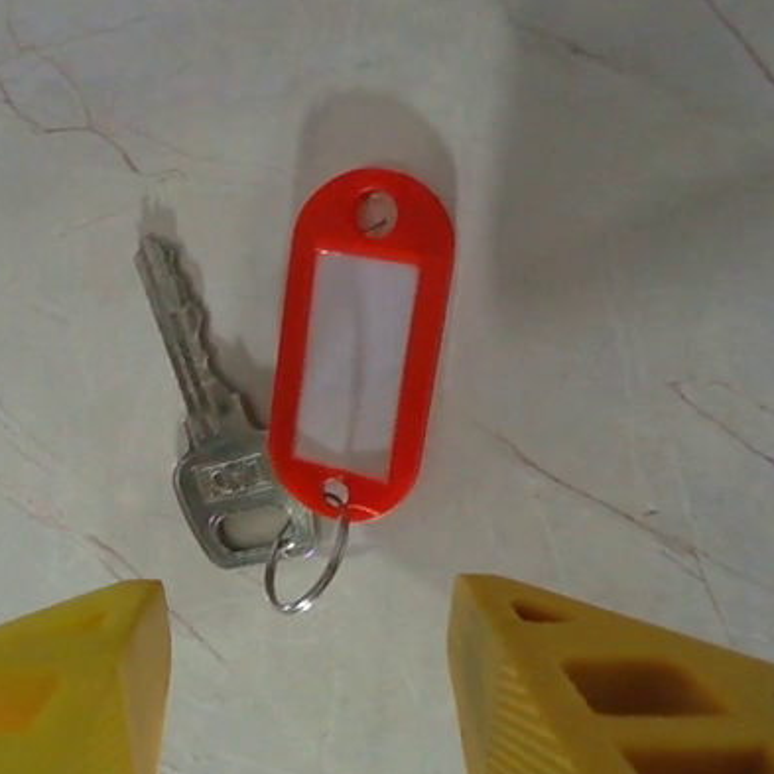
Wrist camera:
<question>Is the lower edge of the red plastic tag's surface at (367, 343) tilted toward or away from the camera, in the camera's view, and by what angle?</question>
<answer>10° away from the camera</answer>
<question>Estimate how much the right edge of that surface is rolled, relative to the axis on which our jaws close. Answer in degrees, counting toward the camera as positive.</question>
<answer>22</answer>
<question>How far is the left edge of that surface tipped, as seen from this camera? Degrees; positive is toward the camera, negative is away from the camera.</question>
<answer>-18</answer>
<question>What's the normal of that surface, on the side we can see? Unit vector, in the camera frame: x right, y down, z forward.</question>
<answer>[-0.28, 0.21, -0.94]</answer>
